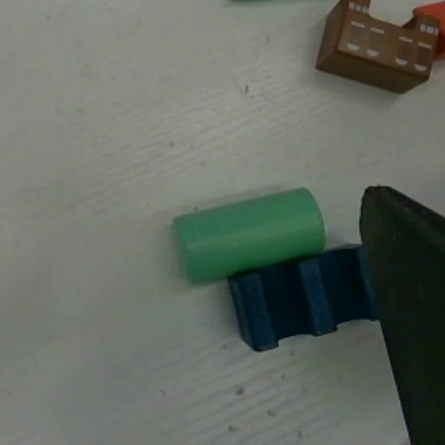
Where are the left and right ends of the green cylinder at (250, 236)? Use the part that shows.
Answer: (180, 255) and (321, 217)
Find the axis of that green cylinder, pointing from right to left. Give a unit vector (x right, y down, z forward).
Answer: (-0.96, 0.25, -0.15)
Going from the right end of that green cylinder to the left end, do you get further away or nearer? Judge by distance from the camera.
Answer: nearer
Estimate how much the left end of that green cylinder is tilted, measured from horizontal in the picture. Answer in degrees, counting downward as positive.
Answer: 15
